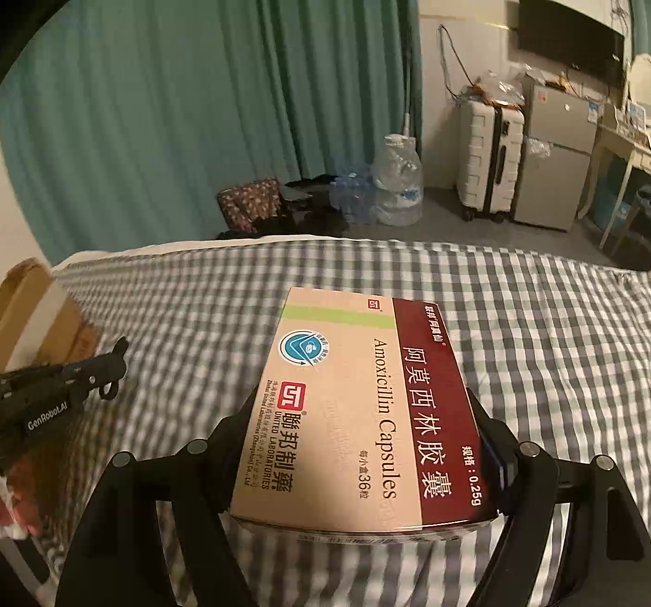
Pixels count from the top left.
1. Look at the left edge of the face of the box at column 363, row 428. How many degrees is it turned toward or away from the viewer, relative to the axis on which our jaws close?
Toward by 6 deg
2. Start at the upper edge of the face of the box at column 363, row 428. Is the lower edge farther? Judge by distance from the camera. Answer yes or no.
No
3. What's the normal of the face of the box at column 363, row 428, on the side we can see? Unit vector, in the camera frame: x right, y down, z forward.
x=0.03, y=-0.81, z=-0.59
